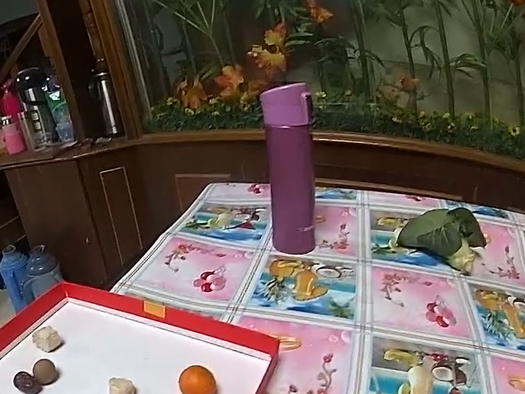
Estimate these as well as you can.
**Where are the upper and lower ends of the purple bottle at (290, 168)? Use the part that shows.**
(281, 83) and (292, 254)

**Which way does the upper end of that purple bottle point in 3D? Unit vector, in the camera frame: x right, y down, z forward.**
[-0.04, -0.94, -0.35]

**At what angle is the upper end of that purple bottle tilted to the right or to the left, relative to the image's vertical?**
To the left by 4 degrees

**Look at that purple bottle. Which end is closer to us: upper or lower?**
The upper end

